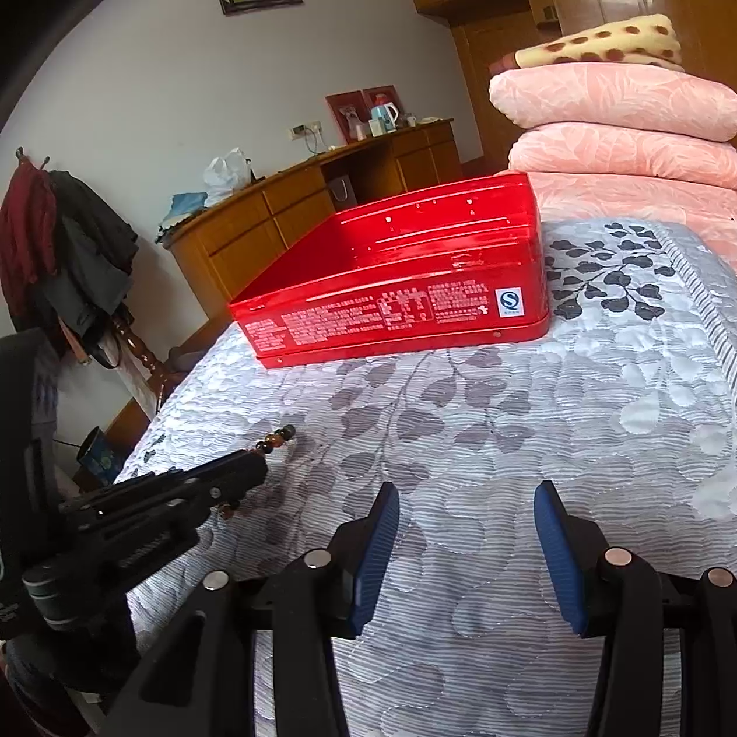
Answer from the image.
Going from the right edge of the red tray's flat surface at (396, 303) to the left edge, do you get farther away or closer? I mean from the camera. Farther away.
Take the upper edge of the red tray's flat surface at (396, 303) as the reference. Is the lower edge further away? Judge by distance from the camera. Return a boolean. True
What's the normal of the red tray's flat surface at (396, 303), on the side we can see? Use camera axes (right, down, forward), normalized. x=-0.32, y=0.65, z=-0.69
